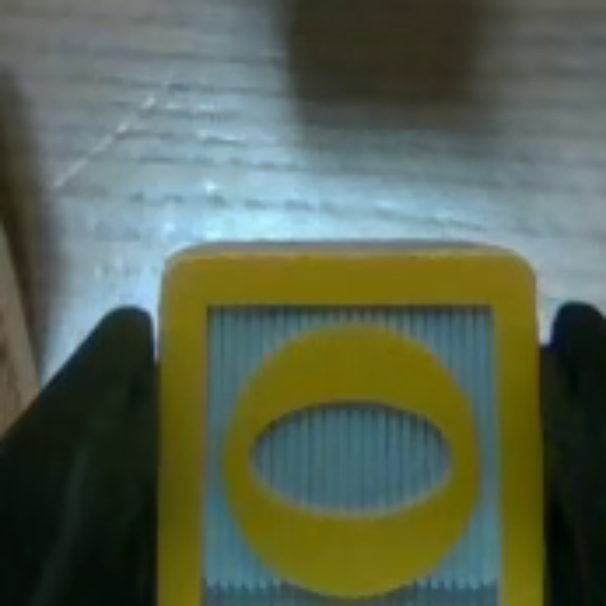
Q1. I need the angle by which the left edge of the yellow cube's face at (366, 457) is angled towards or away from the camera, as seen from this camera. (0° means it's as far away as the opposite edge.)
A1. 2 degrees away from the camera.

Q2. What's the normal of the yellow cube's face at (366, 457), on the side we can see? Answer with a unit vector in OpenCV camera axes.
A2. x=-0.09, y=-0.10, z=-0.99

